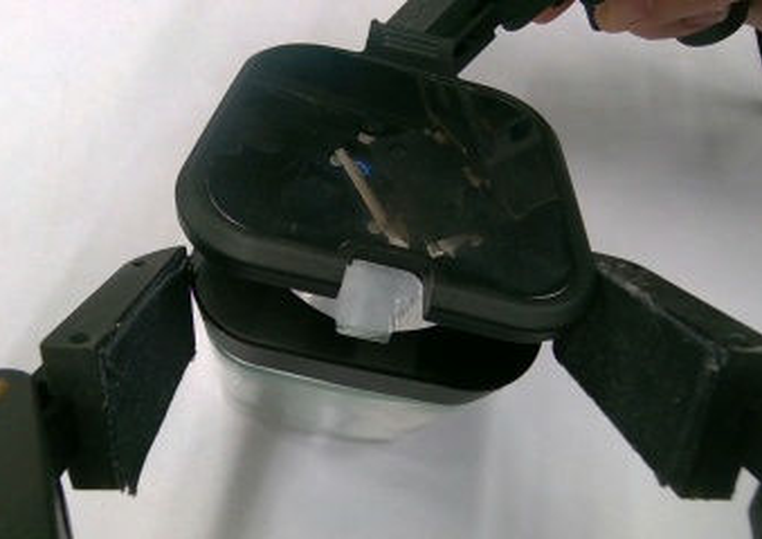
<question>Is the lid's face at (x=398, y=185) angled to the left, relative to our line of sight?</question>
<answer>No.</answer>
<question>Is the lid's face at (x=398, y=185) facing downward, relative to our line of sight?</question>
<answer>No.</answer>
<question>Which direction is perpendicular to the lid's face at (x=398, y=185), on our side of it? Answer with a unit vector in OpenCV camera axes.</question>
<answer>x=0.22, y=-0.53, z=-0.82</answer>
